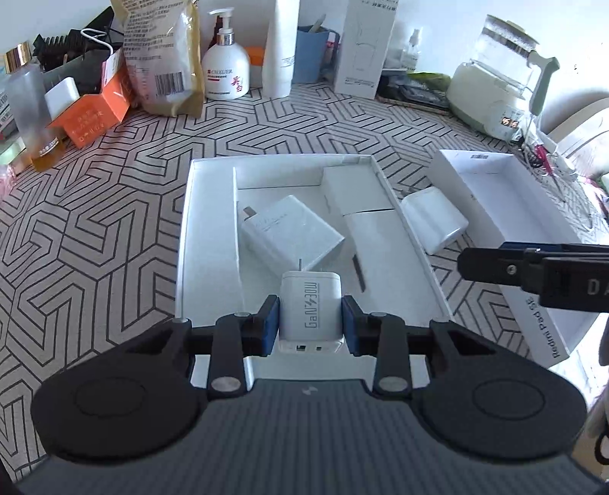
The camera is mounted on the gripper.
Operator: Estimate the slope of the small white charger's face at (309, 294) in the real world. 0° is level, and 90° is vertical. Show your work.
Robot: Normal (right, down, forward): [0.02, -0.48, -0.88]
Up: [0.12, -0.58, -0.81]
Result: 9°
